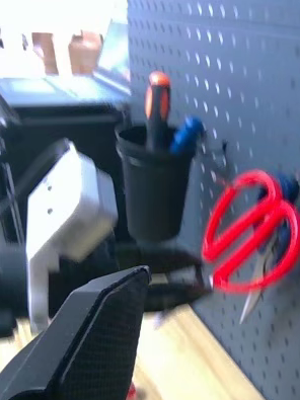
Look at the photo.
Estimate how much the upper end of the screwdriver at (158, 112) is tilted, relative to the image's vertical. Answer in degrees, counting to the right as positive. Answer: 2
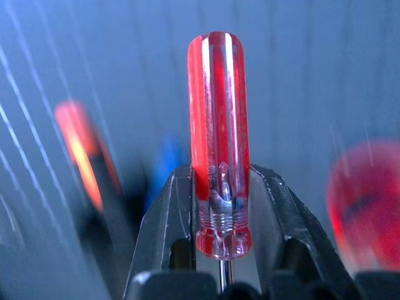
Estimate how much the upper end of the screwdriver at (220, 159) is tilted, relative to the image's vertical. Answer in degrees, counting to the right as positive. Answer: -4
